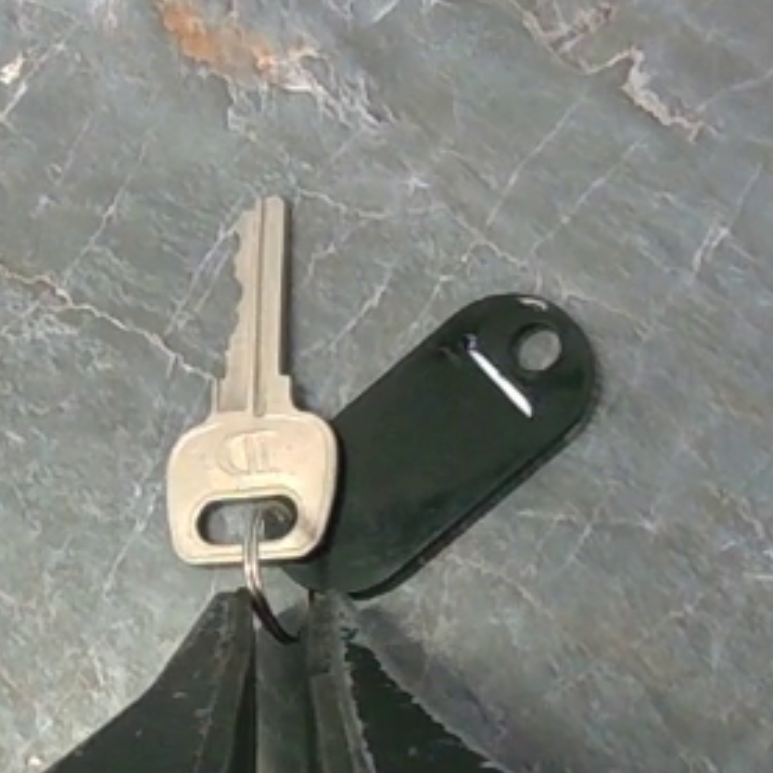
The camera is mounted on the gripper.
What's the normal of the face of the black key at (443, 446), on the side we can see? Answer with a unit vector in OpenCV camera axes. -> [-0.21, -0.30, -0.93]
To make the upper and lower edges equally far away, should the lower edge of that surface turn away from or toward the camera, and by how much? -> turn it away from the camera by 15 degrees
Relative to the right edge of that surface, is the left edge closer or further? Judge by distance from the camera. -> further
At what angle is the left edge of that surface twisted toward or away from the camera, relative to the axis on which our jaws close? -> away from the camera by 16 degrees
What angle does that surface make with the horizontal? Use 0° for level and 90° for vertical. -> 0 degrees
